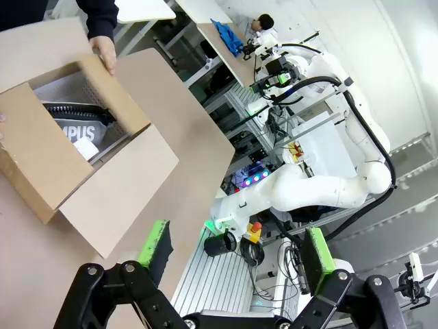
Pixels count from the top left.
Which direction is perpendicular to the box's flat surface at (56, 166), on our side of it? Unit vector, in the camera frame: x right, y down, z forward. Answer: [0.75, -0.42, -0.51]
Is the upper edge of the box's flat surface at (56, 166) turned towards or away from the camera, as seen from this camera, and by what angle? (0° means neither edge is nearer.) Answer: away from the camera by 26°
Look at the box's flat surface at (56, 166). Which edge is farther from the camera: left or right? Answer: the right edge
